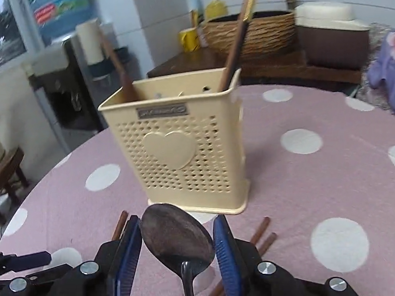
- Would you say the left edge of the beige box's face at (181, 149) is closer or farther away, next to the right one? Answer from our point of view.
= farther away
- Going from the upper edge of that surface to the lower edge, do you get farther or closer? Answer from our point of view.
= farther
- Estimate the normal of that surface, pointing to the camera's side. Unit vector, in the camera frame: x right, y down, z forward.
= x=-0.25, y=0.62, z=-0.74
